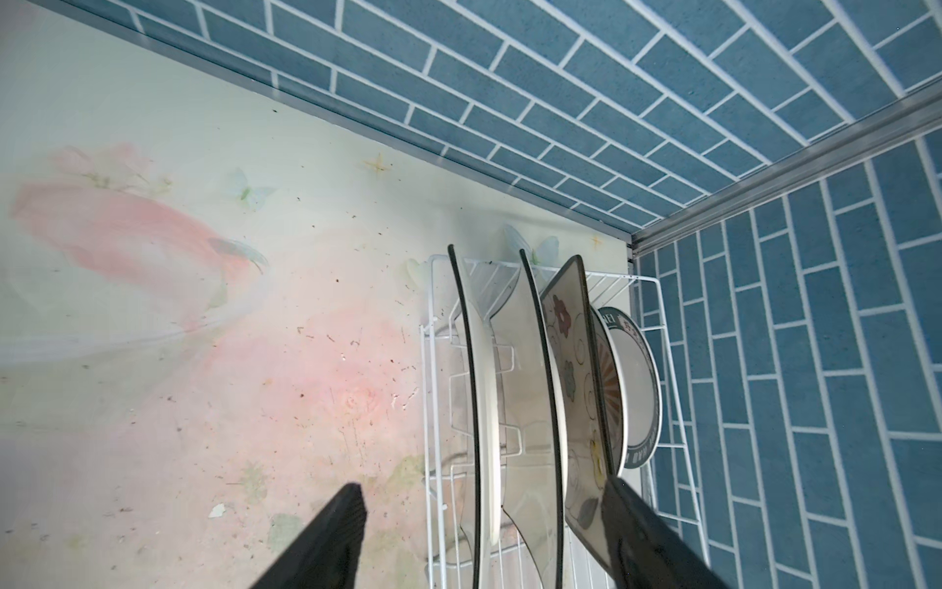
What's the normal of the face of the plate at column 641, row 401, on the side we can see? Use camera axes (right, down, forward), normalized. [-0.99, -0.01, -0.13]
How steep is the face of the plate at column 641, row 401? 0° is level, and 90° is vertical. 72 degrees
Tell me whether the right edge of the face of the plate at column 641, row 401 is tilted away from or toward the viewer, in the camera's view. Toward the viewer
